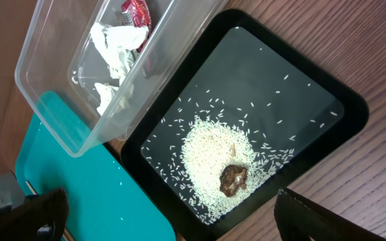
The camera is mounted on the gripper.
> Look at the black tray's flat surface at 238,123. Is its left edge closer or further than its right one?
further
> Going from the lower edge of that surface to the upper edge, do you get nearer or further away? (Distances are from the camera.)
nearer
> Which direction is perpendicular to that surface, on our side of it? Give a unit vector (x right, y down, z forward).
[-0.38, 0.13, -0.91]
